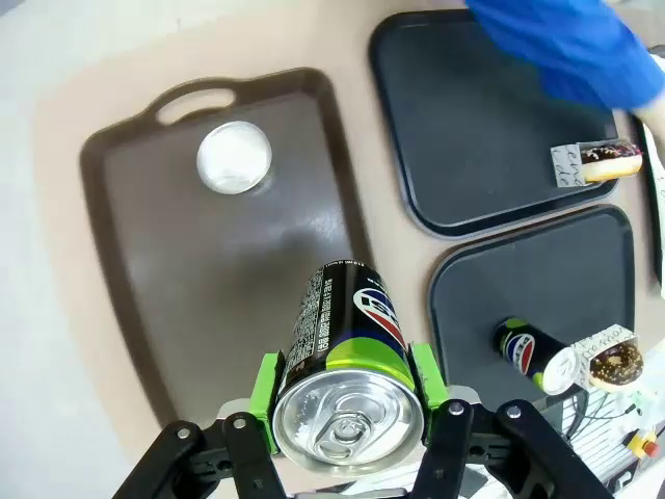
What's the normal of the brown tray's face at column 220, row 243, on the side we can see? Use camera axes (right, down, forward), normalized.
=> (0.08, 0.12, -0.99)
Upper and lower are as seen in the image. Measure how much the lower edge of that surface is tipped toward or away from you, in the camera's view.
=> Away from me by 6 deg.
